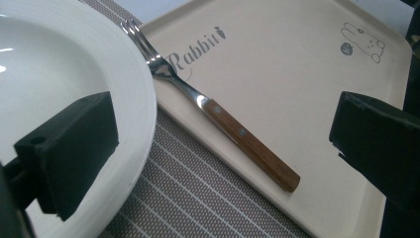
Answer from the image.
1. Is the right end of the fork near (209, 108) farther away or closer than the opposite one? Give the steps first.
Ends: right (297, 187); left (118, 26)
Axis, left to right (right, down, forward): [0.72, 0.66, -0.23]
Result: closer
